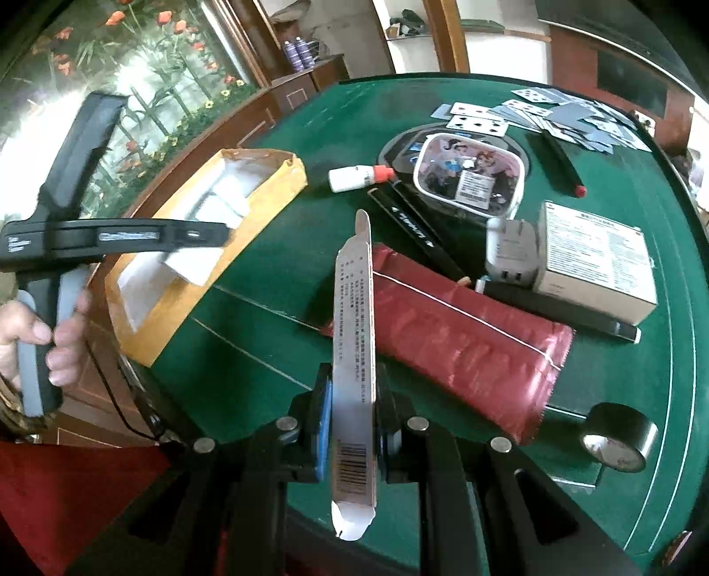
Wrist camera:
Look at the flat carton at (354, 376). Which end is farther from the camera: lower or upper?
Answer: upper
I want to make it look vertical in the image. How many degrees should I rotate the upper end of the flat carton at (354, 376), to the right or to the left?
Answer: turn it left by 1 degree
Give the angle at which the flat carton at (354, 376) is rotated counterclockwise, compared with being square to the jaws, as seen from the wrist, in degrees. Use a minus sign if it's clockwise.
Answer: -1
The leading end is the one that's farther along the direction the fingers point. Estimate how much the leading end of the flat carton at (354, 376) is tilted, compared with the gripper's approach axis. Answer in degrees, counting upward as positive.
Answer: 46
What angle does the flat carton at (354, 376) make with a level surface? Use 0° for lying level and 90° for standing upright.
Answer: 2 degrees
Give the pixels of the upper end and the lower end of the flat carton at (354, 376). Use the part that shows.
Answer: (356, 209) and (350, 540)
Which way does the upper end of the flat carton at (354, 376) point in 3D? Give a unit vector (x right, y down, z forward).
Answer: x=0.02, y=-0.86, z=0.52
